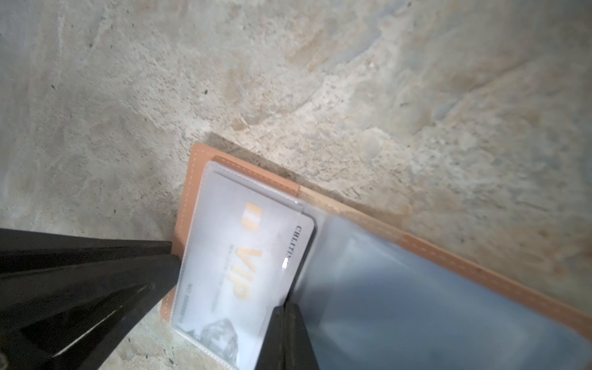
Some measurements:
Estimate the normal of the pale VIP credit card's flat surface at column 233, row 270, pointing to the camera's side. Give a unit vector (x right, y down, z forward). x=-0.28, y=0.03, z=-0.96
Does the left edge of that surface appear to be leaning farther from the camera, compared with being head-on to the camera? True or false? true
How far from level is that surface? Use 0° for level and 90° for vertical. 3 deg
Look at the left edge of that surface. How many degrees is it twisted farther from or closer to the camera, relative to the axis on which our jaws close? farther by 20 deg
